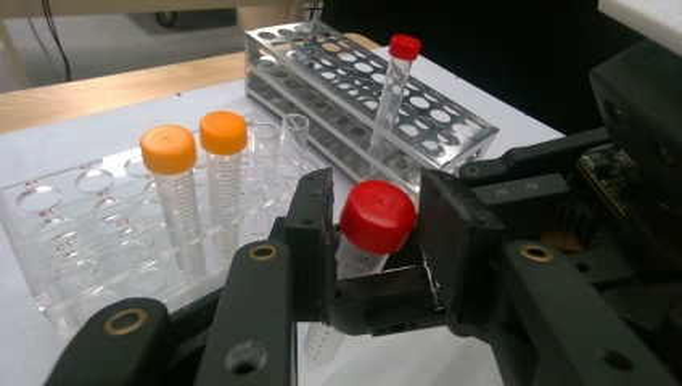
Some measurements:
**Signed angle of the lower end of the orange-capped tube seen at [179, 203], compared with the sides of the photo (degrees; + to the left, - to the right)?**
-12

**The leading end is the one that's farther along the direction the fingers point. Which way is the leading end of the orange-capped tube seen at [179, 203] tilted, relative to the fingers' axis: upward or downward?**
downward

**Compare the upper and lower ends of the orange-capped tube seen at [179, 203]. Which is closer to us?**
the upper end

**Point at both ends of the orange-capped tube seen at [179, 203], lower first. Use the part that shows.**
[196, 279] and [162, 126]

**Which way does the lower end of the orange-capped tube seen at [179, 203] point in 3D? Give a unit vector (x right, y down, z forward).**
(-0.17, 0.70, 0.69)

